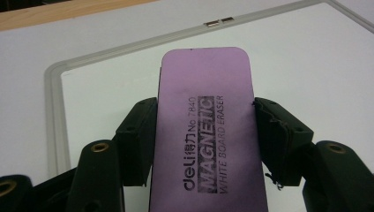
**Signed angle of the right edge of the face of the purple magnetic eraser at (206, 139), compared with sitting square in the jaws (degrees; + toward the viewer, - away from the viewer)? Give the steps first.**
Normal (right, down, forward): x=-0.02, y=-0.41, z=-0.91
Line between the fingertips: x=1.00, y=0.00, z=0.00
Result: 1

